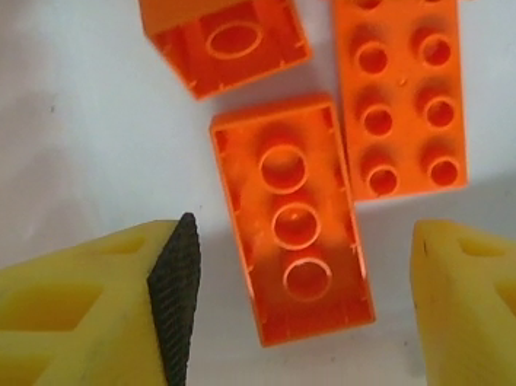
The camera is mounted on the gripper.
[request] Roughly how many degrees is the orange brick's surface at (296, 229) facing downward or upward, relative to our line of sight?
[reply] Downward by 27 deg
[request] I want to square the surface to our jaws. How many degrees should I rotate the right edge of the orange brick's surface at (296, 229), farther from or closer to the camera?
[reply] Turn it closer to the camera by 4 deg
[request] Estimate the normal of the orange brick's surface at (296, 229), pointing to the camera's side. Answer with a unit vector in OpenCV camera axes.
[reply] [0.00, 0.40, -0.91]
